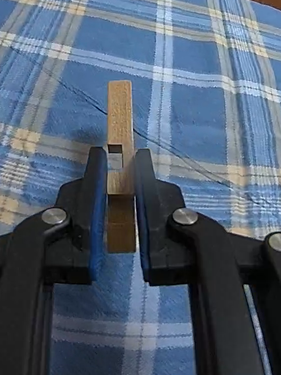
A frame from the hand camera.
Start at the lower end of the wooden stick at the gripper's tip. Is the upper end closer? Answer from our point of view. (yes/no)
No.
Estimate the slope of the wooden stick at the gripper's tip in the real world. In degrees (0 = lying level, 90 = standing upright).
10°.
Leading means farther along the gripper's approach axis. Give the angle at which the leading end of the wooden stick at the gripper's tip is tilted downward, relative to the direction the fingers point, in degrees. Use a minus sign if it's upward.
-43
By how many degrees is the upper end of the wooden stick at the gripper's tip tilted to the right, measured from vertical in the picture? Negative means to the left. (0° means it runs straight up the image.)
-1
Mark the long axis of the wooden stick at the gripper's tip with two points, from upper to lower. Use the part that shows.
column 119, row 80 and column 123, row 252
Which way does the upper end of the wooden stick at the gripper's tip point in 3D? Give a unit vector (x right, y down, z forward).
x=-0.04, y=-0.98, z=0.20
